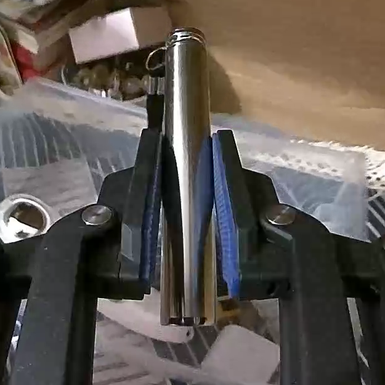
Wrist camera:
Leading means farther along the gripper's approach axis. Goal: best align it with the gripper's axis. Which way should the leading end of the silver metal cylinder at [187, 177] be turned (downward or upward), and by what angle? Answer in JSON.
{"turn": "down", "degrees": 37}
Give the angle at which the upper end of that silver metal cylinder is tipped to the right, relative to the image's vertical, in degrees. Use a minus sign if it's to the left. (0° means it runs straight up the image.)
-1
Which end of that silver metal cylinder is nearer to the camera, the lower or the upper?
lower
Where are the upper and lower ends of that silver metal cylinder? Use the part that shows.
[186, 28] and [188, 324]
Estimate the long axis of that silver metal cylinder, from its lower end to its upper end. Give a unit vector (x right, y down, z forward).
(-0.01, -0.96, 0.29)
